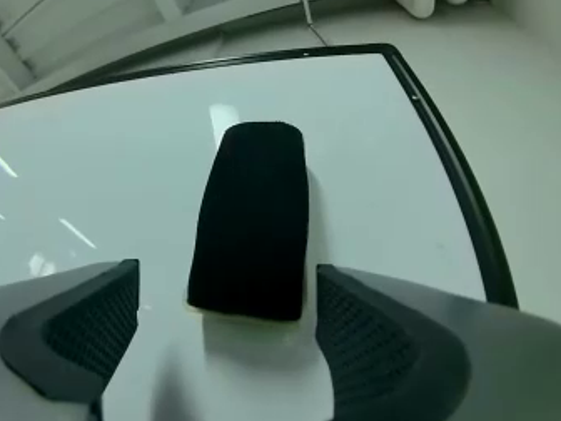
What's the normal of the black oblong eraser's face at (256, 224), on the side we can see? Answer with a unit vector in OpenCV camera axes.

x=-0.01, y=-0.43, z=-0.90

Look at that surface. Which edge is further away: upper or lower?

upper

